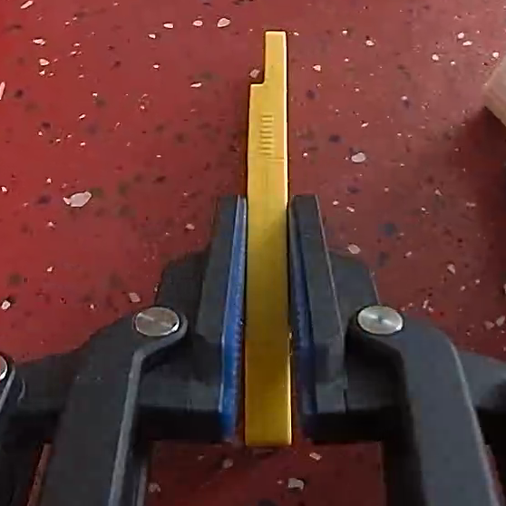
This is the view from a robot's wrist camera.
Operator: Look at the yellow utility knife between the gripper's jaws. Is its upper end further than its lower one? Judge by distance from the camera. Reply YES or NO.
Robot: YES
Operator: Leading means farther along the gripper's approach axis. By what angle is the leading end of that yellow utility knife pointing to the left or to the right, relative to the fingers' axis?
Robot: 1° to the right
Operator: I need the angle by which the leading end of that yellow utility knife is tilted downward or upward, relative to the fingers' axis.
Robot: 36° upward
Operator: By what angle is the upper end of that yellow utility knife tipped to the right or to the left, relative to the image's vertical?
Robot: 1° to the right
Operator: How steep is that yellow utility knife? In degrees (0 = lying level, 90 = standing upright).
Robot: 0°
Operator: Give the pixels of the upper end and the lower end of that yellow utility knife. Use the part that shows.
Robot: (269, 31) and (265, 447)
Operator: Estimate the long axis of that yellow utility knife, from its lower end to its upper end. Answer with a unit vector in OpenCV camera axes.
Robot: [0.02, -0.94, 0.34]
